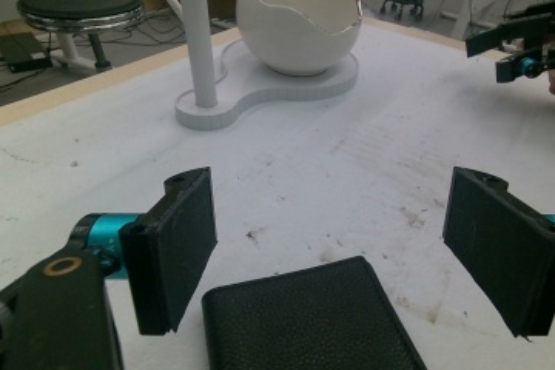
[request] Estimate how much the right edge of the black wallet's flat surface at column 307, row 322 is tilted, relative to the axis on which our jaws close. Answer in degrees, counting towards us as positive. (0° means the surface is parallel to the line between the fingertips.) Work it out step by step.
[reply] Normal (right, down, forward): x=0.03, y=-0.76, z=-0.65
Line between the fingertips: x=1.00, y=0.00, z=-0.07
Result: -4
